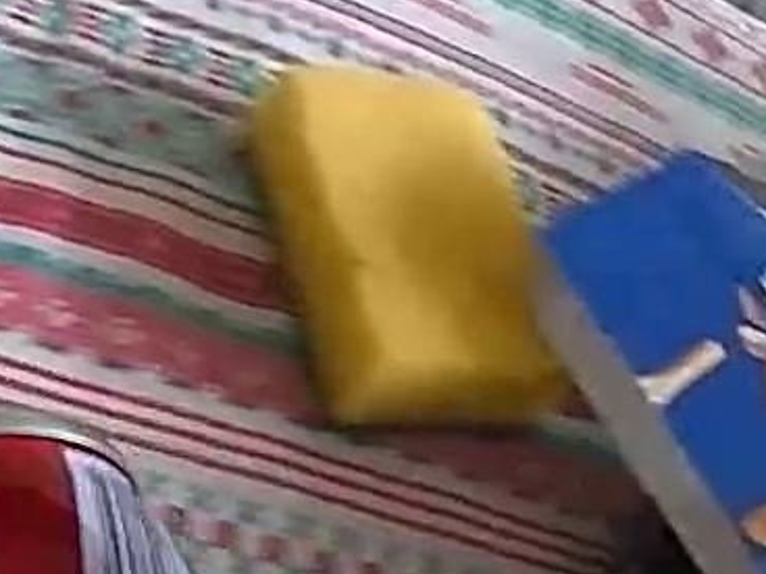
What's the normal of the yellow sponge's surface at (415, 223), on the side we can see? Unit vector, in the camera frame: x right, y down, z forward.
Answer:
[0.46, -0.53, -0.71]
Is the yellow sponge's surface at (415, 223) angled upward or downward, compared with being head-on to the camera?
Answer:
Upward
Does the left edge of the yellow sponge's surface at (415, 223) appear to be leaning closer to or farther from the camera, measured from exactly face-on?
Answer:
Closer to the camera
